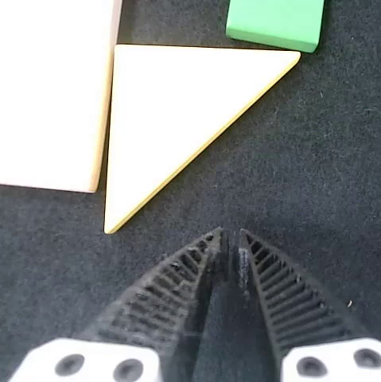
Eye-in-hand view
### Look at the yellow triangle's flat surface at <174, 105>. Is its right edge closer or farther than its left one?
Closer.

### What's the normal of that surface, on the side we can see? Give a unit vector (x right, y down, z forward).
x=-0.13, y=-0.05, z=-0.99

